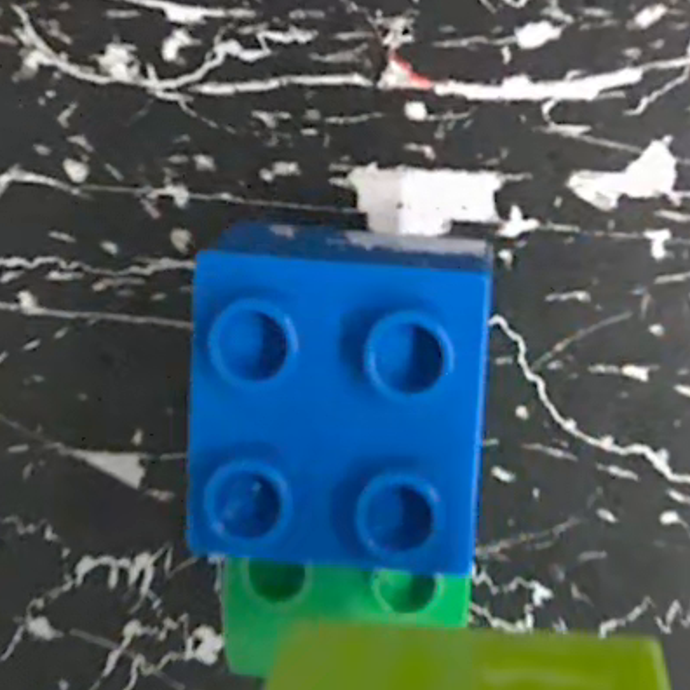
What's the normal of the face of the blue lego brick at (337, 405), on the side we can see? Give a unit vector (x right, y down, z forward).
x=-0.13, y=0.23, z=-0.97
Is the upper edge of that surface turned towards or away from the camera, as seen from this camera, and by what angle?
towards the camera by 16°
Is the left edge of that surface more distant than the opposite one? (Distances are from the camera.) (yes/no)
yes
